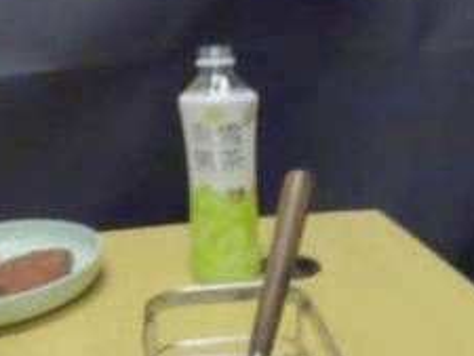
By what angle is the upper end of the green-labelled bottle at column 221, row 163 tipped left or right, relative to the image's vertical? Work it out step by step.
Ends: upper column 216, row 45; lower column 225, row 282
Result: 2° left.
